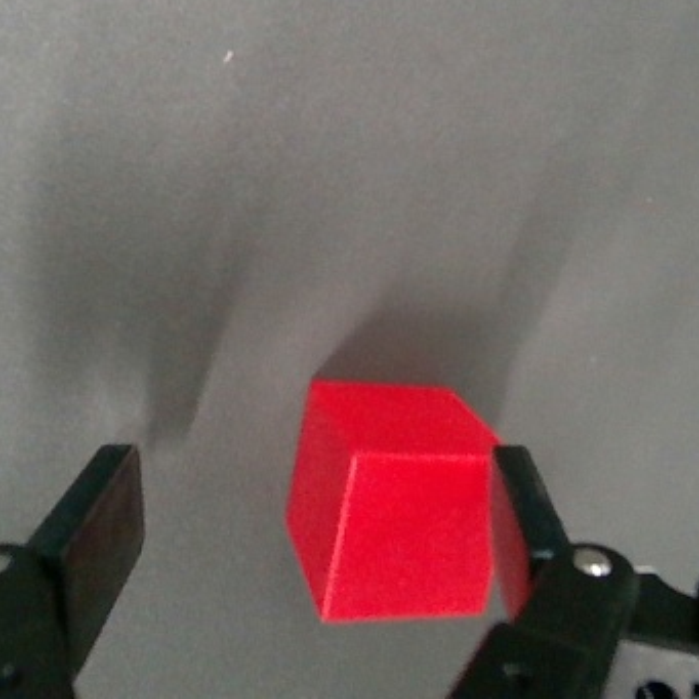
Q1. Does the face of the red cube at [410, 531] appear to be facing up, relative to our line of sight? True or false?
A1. false

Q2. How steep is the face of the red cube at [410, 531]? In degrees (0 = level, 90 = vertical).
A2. 7 degrees

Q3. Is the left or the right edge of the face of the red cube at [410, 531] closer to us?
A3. left

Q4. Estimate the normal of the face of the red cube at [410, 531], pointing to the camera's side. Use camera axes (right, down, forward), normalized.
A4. [0.23, 0.22, -0.95]

